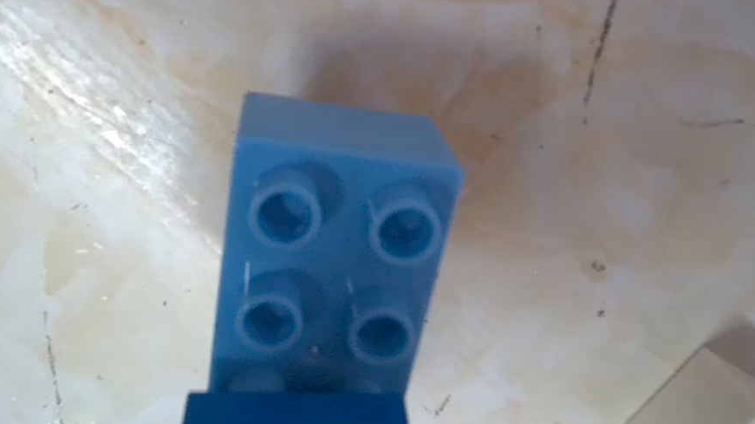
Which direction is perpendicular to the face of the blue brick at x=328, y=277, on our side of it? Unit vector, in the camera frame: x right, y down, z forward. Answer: (0.14, 0.39, -0.91)
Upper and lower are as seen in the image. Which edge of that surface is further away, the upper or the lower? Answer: lower
